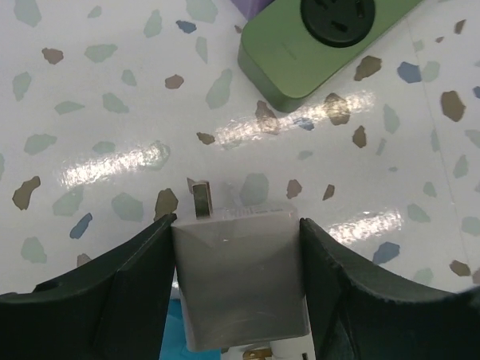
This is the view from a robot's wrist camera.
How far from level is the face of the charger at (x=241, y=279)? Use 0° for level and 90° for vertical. 5°
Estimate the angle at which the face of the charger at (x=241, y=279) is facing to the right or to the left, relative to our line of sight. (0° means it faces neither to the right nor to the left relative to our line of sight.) 1° to the left
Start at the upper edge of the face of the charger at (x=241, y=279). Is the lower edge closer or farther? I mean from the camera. Farther
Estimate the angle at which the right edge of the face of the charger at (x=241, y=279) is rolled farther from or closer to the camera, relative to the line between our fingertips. 0°
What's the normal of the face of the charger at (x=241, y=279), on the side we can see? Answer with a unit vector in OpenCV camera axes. (-0.03, 0.09, -1.00)
